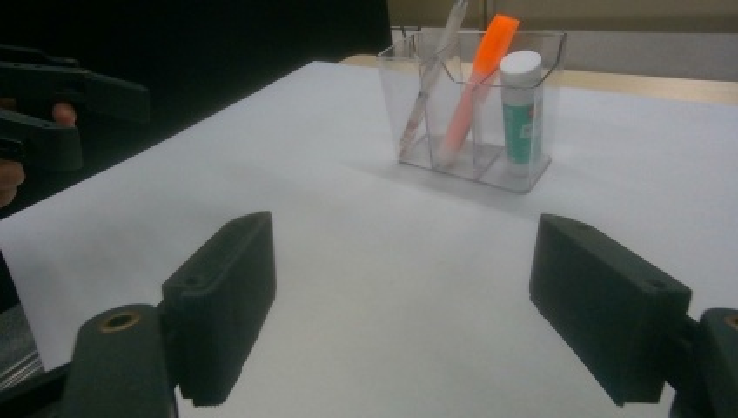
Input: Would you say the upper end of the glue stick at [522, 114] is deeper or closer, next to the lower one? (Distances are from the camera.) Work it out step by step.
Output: Ends: upper [517, 51]; lower [526, 175]
Axis, lower to upper (right, down, forward): [-0.30, -0.76, -0.58]
Result: Closer.
